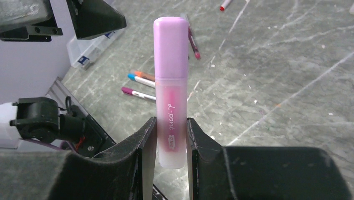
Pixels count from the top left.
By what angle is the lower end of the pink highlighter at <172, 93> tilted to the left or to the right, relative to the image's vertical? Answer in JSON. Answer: {"direction": "right", "degrees": 1}
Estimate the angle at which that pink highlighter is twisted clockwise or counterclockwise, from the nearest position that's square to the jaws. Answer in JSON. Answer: {"direction": "none", "degrees": 0}
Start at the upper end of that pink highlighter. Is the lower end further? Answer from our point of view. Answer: Yep
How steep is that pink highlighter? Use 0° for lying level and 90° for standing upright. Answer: 32°
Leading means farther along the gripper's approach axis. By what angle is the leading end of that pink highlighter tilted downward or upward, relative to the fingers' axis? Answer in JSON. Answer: {"direction": "up", "degrees": 55}
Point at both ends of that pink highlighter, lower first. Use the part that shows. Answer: <173, 168> and <170, 16>
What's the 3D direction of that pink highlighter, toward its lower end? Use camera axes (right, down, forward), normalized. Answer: x=0.01, y=0.96, z=0.27
